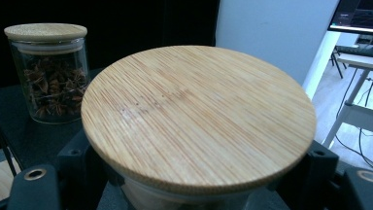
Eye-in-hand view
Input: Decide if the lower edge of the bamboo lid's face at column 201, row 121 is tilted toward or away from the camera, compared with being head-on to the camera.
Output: toward
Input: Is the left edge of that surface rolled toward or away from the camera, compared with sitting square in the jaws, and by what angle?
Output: 0°
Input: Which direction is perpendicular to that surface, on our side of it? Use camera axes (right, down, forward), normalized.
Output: [0.07, -0.79, -0.62]
